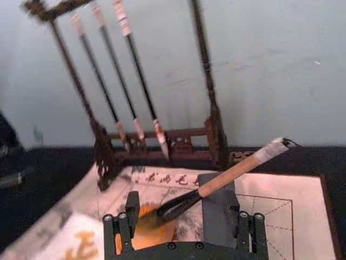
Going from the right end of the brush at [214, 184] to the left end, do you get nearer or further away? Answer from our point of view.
Further away
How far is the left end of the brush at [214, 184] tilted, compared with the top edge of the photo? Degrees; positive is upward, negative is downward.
-31
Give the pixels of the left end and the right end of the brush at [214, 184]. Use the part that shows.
[139, 228] and [290, 138]
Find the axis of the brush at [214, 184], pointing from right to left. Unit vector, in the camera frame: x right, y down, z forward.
[-0.68, 0.58, 0.45]
